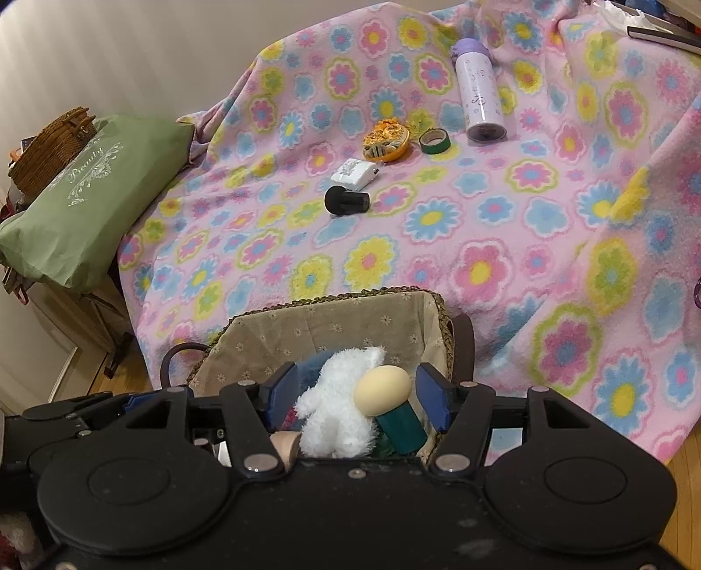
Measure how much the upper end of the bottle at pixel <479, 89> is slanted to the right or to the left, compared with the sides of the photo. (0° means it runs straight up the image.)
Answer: Left by 10 degrees.
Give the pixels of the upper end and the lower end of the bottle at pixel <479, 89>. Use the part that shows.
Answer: <468, 38> and <487, 142>
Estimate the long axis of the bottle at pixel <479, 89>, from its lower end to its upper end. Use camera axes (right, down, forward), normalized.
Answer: [0.01, -1.00, 0.03]
